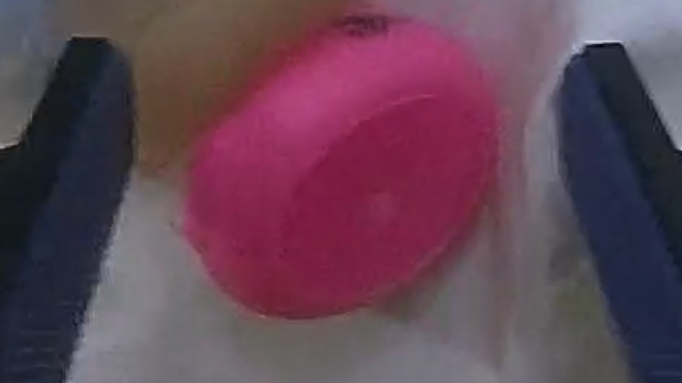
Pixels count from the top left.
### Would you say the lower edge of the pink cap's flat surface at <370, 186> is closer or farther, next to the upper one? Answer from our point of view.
farther

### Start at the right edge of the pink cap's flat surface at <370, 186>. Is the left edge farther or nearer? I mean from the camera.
nearer

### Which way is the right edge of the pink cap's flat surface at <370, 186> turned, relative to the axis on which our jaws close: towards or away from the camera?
away

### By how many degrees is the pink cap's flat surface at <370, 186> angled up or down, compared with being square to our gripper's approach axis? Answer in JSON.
{"direction": "down", "degrees": 3}

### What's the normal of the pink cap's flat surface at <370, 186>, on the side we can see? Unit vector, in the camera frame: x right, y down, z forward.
x=0.46, y=0.57, z=-0.69

